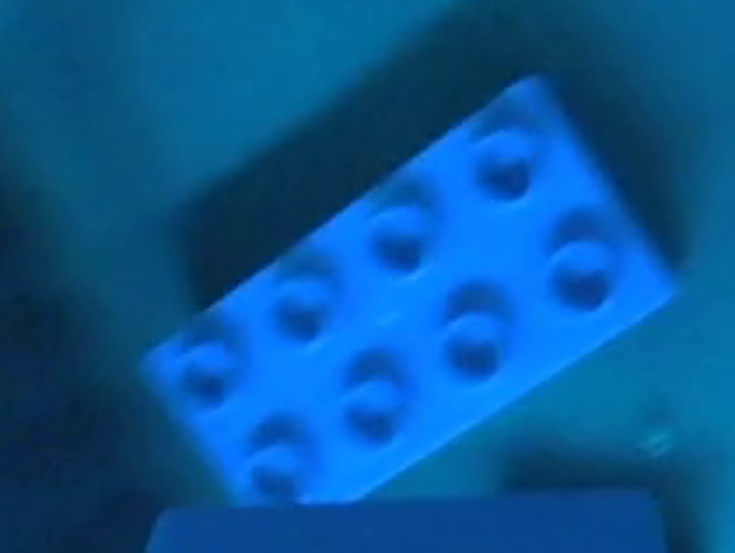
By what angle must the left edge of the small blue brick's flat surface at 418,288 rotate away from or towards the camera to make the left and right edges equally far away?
Turn it 11 deg towards the camera
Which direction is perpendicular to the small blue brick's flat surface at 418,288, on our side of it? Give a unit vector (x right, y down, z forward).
[-0.22, 0.09, -0.97]
